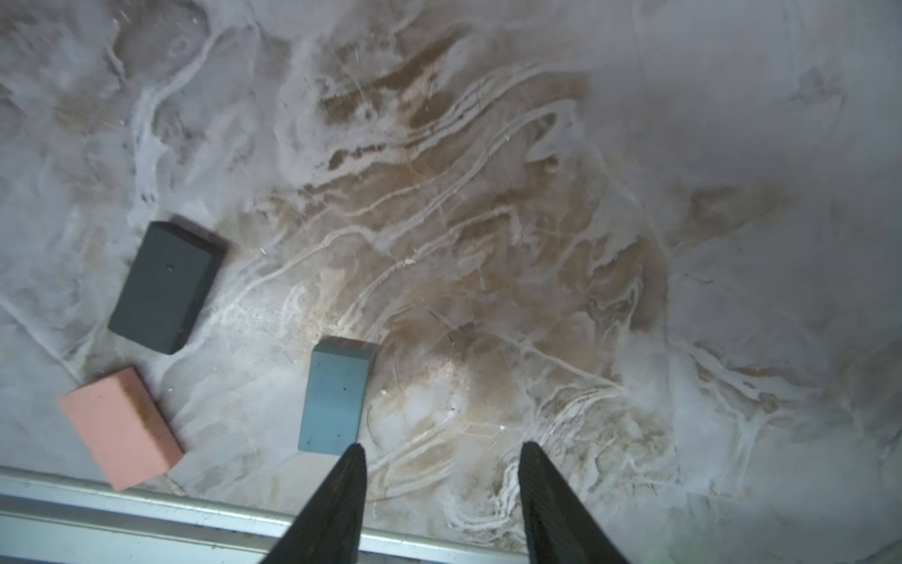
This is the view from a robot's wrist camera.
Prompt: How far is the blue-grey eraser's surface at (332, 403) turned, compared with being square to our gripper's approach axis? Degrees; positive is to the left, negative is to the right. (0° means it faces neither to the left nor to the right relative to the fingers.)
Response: -8

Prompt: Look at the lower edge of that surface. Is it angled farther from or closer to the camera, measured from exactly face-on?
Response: farther

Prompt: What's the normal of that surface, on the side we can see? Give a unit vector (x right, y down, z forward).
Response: x=0.14, y=0.18, z=-0.97

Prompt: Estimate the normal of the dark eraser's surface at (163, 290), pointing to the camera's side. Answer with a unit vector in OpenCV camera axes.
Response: x=0.13, y=0.19, z=-0.97

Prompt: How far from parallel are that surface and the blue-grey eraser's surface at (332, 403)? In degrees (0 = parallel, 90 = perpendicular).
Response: 1 deg

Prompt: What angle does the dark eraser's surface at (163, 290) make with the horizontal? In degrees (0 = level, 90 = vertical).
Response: 0 deg

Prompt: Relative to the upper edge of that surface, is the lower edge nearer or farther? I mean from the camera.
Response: farther

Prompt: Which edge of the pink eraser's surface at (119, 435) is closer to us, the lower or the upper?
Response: upper

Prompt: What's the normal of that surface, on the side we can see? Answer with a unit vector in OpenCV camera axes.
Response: x=0.15, y=0.16, z=-0.97

